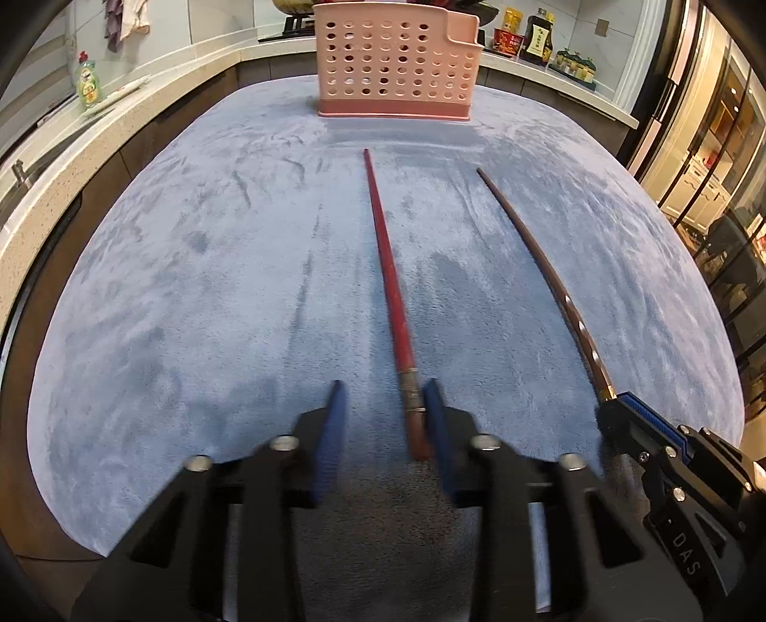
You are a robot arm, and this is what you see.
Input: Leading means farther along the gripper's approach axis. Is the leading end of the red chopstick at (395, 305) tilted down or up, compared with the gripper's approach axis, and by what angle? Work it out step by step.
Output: Ends: upper (365, 149); lower (421, 461)
Axis, lower to upper (right, down, forward): (-0.13, -0.84, 0.53)
Fingers: (-0.01, -0.27, 0.96)
Result: 42° up.
